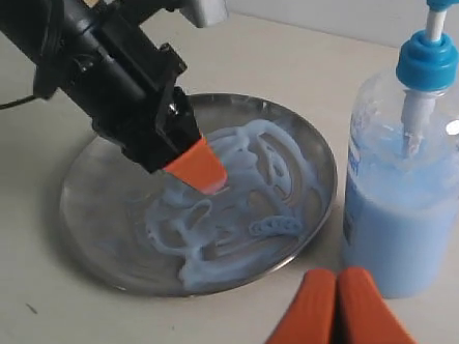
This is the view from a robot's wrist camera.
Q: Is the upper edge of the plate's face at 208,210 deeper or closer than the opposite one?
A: Deeper.
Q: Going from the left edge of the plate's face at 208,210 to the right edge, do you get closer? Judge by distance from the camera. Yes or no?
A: Yes.
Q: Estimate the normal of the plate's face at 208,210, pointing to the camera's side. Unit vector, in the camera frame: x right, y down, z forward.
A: x=-0.13, y=-0.68, z=-0.72
